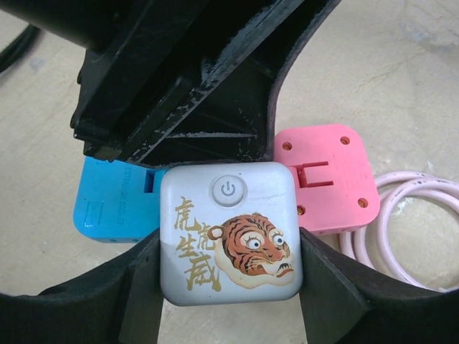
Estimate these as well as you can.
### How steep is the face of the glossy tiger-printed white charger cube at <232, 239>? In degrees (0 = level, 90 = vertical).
12 degrees

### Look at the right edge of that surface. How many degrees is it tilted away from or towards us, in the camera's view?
away from us by 3 degrees

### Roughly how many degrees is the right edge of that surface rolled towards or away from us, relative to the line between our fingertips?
away from us by 4 degrees

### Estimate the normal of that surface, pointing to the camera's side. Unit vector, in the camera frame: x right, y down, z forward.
[0.04, -0.24, -0.97]

